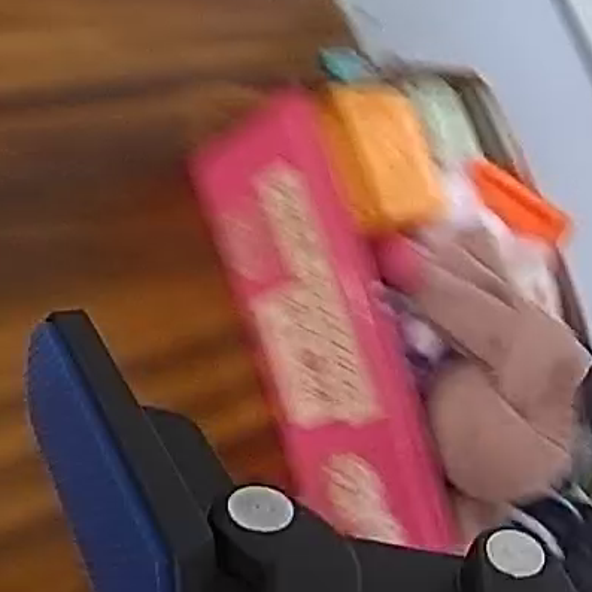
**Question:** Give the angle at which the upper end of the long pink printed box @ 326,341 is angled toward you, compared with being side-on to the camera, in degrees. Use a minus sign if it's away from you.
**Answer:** -2

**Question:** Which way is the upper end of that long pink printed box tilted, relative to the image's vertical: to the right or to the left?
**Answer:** Left

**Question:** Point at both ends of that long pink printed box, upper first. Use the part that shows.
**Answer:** 237,113 and 394,573

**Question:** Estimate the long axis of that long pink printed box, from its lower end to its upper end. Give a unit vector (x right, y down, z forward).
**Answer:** [-0.37, -0.92, 0.09]

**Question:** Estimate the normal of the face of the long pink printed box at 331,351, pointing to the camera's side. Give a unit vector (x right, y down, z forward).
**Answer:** [-0.62, 0.17, -0.76]

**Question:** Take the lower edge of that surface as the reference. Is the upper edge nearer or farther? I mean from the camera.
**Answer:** Nearer

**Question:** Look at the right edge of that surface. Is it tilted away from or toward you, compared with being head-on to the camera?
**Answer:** Toward

